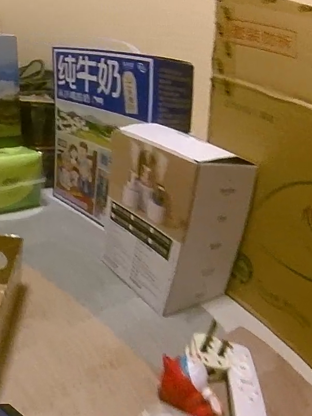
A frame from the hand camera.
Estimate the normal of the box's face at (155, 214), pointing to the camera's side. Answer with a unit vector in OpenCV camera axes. (-0.68, 0.11, -0.72)
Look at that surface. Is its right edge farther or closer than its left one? closer
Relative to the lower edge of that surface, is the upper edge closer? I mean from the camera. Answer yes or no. yes
